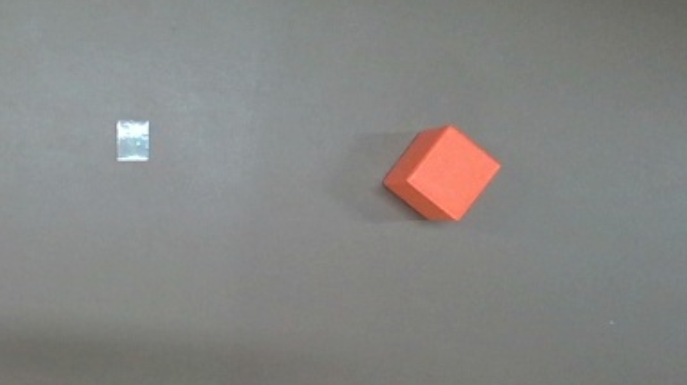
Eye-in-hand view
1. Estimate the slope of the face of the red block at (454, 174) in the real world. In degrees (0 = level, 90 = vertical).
2°.
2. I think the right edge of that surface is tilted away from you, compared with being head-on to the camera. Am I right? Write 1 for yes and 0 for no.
1
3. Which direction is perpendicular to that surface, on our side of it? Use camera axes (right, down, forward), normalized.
[0.27, -0.01, -0.96]
